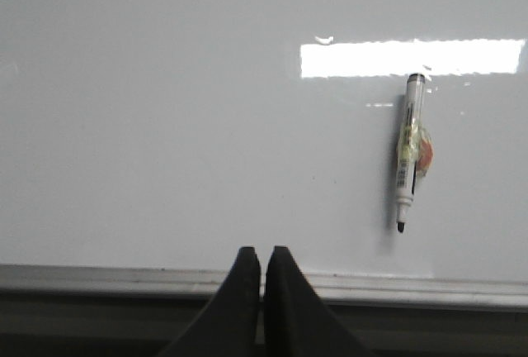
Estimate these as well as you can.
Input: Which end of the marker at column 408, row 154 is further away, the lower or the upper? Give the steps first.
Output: Ends: upper column 416, row 73; lower column 400, row 232
Axis, lower to upper (right, down, forward): x=0.20, y=-0.94, z=0.27
Result: the upper end
